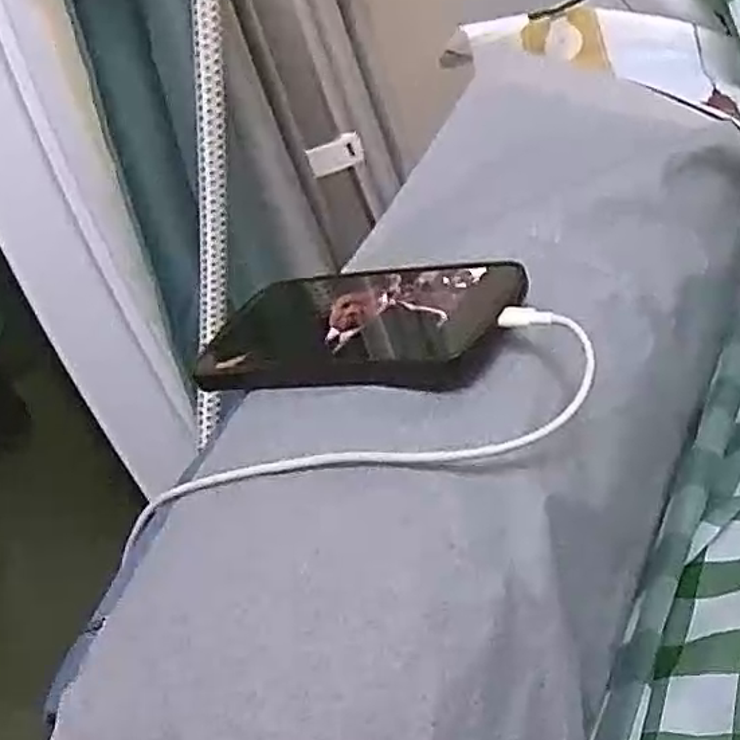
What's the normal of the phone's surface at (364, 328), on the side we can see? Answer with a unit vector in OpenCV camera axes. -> (-0.36, -0.78, -0.50)
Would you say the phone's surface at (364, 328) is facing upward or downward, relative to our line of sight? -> Upward.
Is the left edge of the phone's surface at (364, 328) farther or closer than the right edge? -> Farther.
